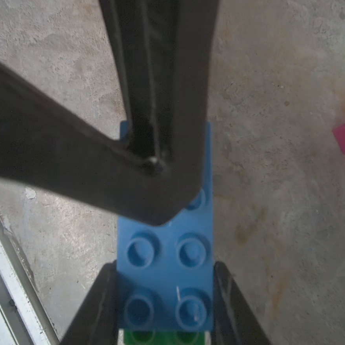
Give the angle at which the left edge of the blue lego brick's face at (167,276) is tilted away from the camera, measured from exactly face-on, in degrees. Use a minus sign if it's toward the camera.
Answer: 4
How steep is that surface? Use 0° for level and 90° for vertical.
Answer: 8 deg
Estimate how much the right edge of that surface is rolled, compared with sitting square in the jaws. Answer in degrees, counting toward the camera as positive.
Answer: 5
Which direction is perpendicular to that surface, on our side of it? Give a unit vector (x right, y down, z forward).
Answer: (-0.05, -0.04, -1.00)
